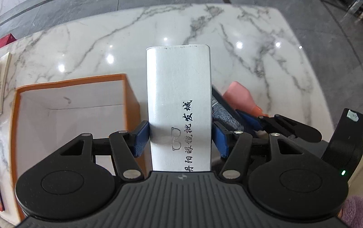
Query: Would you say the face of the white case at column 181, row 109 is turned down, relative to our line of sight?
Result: yep
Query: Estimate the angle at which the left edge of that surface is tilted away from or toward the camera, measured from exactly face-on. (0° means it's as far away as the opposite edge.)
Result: away from the camera by 5°
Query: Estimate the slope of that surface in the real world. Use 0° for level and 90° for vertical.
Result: 27°
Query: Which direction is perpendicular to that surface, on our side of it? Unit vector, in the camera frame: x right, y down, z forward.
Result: x=-0.08, y=0.19, z=-0.98
